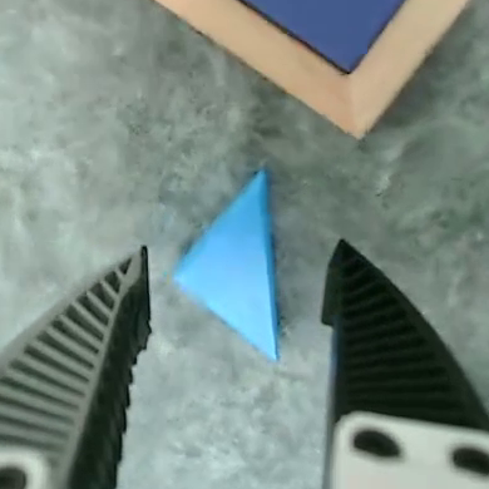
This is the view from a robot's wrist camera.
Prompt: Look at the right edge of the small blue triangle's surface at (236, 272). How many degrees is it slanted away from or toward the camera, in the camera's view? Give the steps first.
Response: Normal (right, down, forward): [-0.11, 0.33, -0.94]
Result: toward by 8 degrees

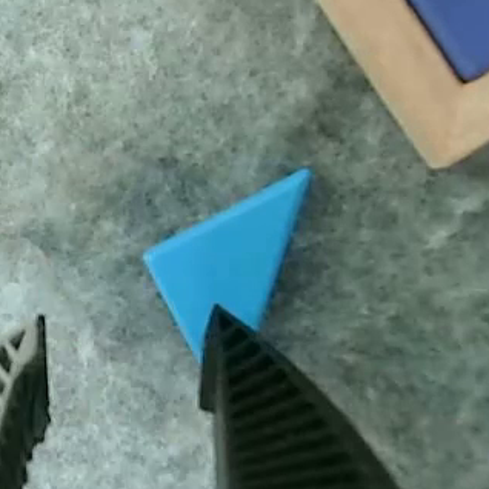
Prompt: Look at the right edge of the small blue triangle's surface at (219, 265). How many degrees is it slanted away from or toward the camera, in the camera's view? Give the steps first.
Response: Normal (right, down, forward): [0.10, 0.16, -0.98]
Result: away by 4 degrees

